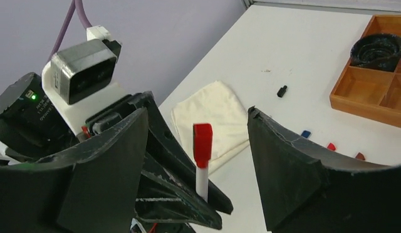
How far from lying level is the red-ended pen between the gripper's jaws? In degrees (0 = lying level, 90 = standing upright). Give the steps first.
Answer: Ends: upper (x=202, y=123); lower (x=202, y=201)
Axis, lower to upper (right, down, forward): (0.00, -0.78, -0.62)
Up: (-0.46, -0.53, -0.71)
Result: 59°
